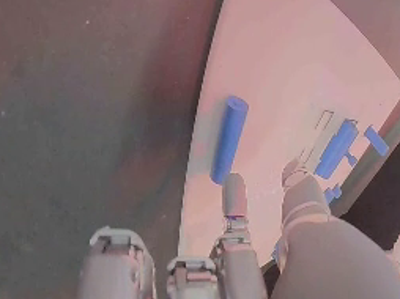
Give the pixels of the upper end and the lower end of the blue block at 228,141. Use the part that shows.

240,99 and 217,184

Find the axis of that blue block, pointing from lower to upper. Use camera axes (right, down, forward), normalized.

x=0.17, y=-0.78, z=-0.60

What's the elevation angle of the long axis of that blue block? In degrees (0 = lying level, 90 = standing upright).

1 deg

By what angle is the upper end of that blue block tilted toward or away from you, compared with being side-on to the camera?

34 deg toward me

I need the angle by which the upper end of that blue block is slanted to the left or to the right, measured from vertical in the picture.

15 deg to the right

